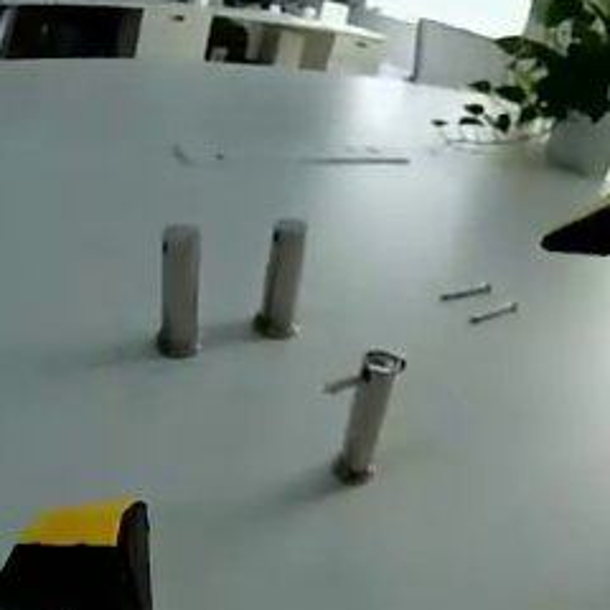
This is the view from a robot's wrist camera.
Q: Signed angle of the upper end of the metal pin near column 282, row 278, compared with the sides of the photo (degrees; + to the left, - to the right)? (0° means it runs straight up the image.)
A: -9
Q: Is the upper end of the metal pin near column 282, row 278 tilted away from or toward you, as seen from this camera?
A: toward me
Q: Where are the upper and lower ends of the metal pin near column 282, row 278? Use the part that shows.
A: column 292, row 219 and column 273, row 338
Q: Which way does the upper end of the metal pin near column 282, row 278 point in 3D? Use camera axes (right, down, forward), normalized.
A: x=0.16, y=-0.83, z=-0.53
